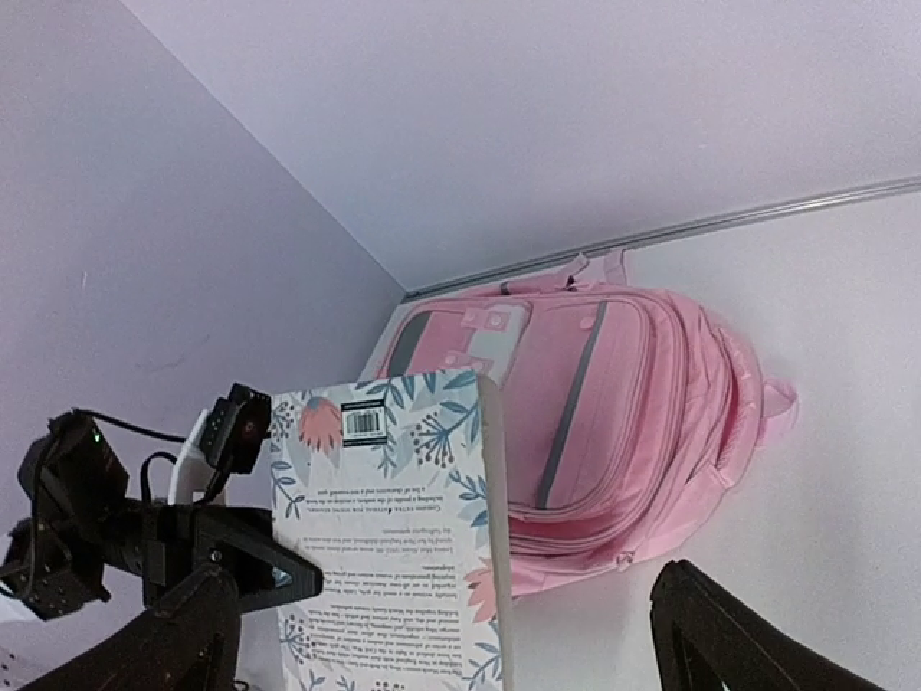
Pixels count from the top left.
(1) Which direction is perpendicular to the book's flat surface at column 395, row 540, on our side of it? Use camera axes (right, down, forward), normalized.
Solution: x=-0.34, y=-0.22, z=-0.91
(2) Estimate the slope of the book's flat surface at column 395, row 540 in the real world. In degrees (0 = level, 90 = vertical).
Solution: 35°
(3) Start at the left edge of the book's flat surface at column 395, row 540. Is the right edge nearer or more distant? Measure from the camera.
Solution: Nearer
